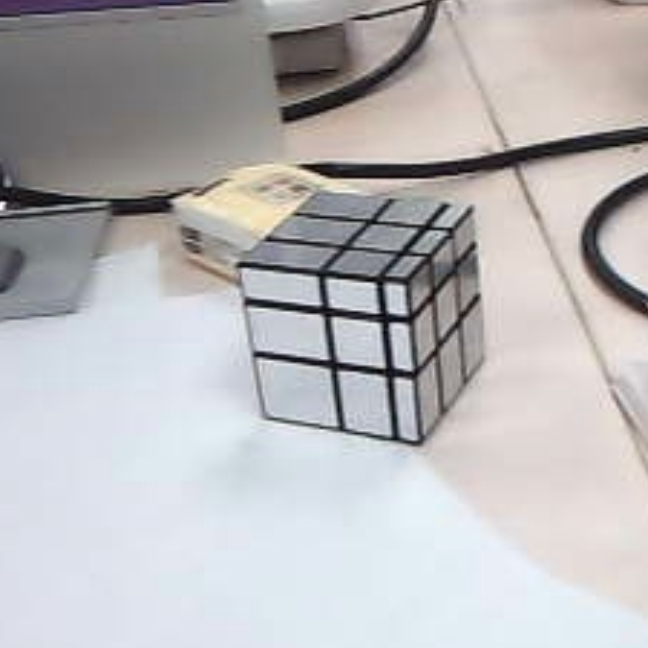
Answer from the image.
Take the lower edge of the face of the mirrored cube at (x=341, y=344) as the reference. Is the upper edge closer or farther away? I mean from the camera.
Closer

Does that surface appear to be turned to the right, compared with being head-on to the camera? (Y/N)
N

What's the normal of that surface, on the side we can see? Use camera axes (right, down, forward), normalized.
x=-0.45, y=0.48, z=-0.75

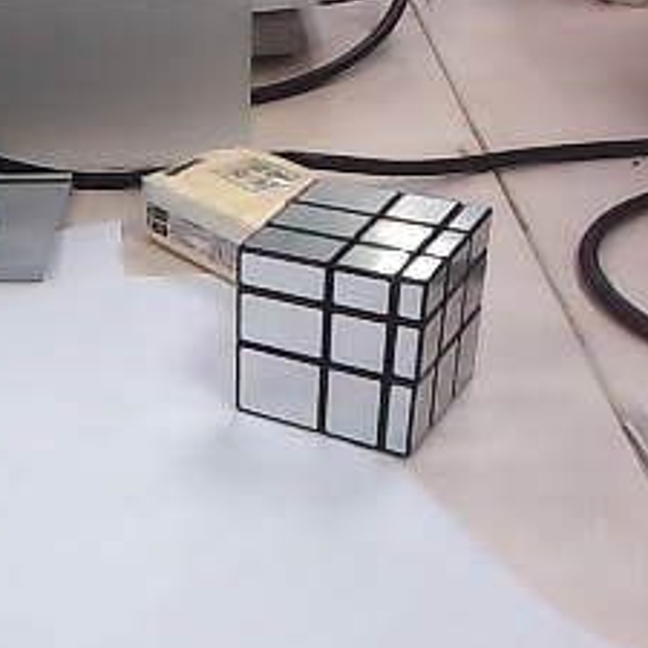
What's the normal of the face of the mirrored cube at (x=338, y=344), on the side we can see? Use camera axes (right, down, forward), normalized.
x=-0.41, y=0.43, z=-0.80

